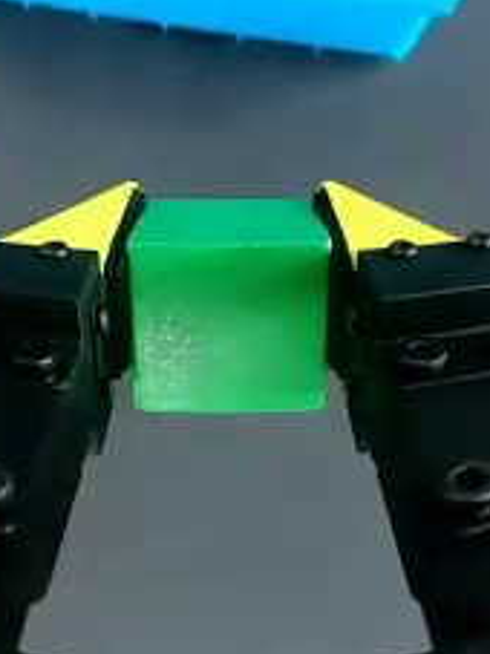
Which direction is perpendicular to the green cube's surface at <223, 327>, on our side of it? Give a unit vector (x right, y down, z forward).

(0.07, 0.42, -0.90)

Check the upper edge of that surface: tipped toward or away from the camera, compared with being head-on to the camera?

Toward the camera

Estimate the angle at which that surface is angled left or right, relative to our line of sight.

2 degrees right

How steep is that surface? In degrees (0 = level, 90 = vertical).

21 degrees

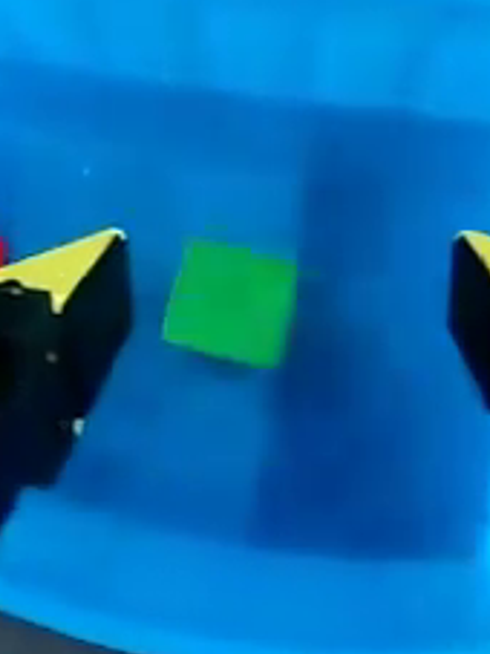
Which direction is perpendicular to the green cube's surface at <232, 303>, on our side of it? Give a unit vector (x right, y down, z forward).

(-0.06, -0.08, -1.00)

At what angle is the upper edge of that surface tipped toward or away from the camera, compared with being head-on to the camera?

7 degrees away from the camera

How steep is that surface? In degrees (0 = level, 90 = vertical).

1 degree

